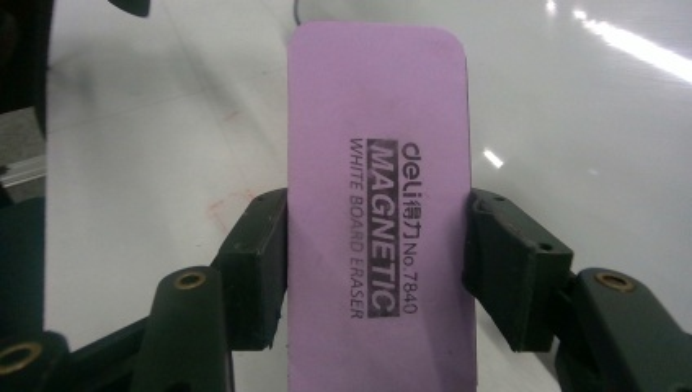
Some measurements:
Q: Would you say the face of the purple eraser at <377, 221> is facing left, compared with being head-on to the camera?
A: Nope.
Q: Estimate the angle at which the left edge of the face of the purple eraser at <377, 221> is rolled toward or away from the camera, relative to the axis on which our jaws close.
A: Toward the camera by 5 degrees.
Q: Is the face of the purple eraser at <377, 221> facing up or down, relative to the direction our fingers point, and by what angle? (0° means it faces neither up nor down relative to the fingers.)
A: Up by 21 degrees.
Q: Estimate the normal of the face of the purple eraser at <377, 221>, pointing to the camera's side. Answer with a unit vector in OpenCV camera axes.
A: (0.10, -0.06, -0.99)
